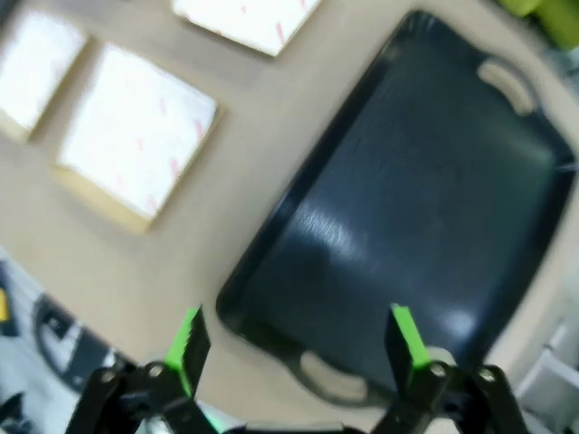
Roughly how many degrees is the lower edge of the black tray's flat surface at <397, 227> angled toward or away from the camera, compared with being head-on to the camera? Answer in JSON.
{"direction": "away", "degrees": 5}
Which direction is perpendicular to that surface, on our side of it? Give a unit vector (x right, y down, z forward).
[0.05, 0.05, -1.00]
